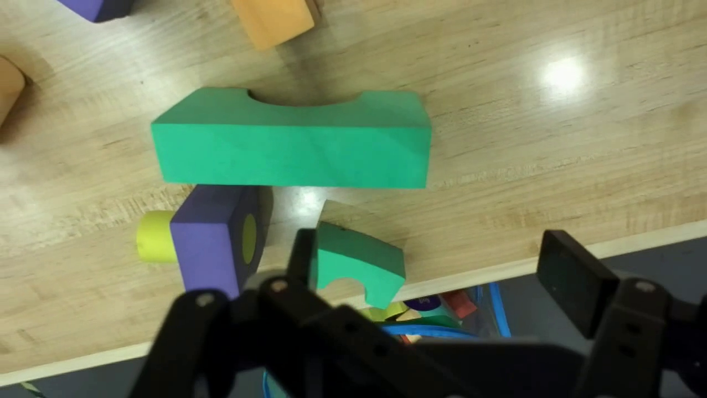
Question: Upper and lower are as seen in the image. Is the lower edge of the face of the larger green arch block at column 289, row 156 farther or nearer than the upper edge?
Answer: Farther

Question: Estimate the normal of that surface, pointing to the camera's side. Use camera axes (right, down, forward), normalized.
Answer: [-0.04, 0.49, -0.87]

